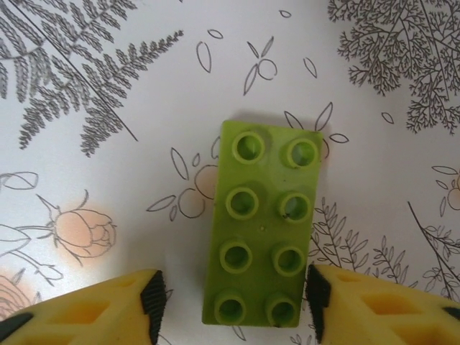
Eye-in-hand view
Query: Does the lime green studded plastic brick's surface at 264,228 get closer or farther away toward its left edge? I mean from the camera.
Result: Closer
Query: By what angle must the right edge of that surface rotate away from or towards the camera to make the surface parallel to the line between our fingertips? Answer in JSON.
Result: {"turn": "towards", "degrees": 6}
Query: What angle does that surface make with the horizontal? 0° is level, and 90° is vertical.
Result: 1°
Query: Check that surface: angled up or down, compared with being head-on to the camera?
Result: Down
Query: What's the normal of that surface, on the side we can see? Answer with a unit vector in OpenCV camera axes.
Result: (0.10, 0.07, -0.99)
